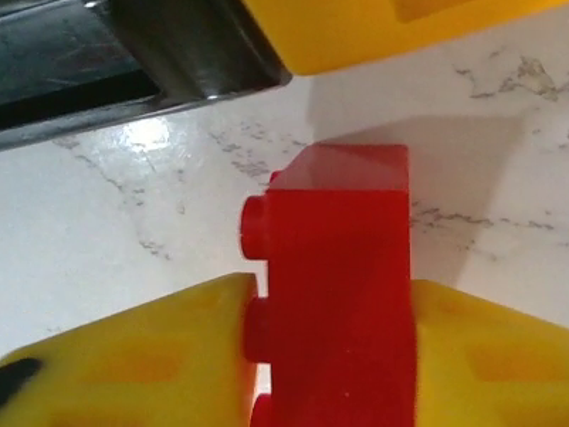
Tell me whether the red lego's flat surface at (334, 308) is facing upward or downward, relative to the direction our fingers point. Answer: Up.
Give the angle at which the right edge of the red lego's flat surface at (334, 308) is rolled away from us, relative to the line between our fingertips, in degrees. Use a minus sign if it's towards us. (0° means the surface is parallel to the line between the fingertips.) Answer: -6
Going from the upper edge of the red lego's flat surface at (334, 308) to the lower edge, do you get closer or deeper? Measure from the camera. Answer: Deeper.
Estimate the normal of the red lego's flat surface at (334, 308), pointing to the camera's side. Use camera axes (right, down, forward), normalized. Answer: x=-0.18, y=0.23, z=-0.96
